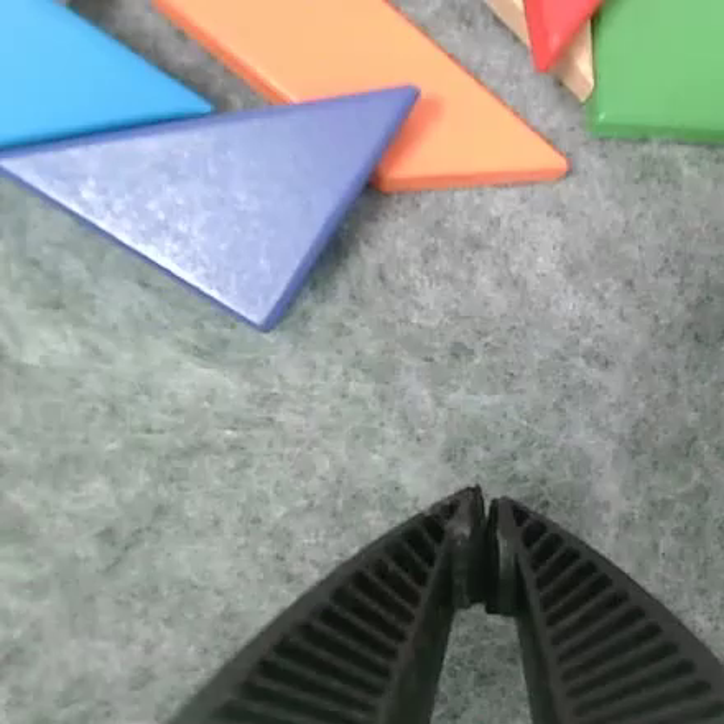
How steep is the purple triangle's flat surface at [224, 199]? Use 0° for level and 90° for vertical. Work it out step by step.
Normal (right, down, forward): [0.02, -0.05, -1.00]
Up: [0.05, -0.09, -0.99]
Result: 3 degrees
